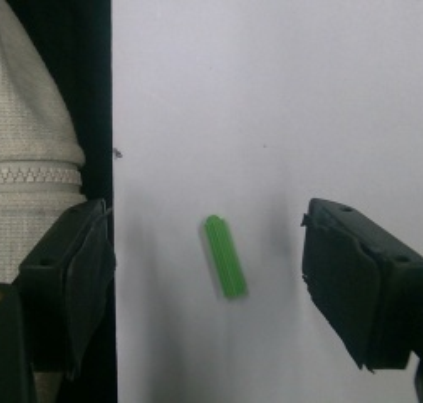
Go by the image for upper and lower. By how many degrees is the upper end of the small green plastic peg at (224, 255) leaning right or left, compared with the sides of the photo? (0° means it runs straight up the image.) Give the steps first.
Ends: upper (212, 215); lower (237, 297)
Result: 17° left

